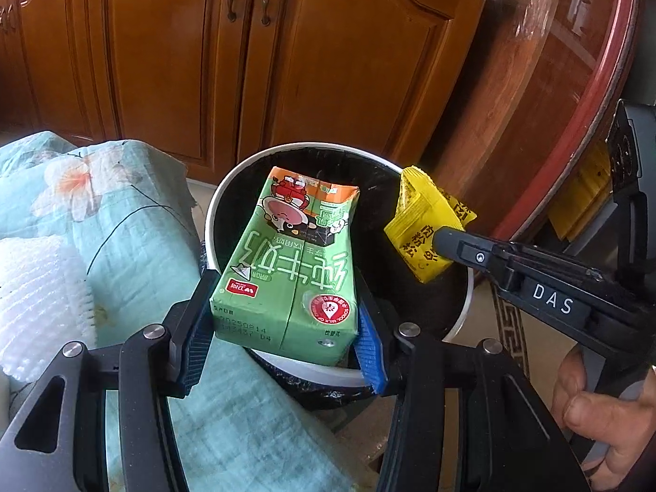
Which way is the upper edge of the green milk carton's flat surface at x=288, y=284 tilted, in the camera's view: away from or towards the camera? away
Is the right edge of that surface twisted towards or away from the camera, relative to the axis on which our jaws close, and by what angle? away by 8 deg
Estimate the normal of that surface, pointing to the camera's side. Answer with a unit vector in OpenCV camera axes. x=0.25, y=-0.69, z=-0.68
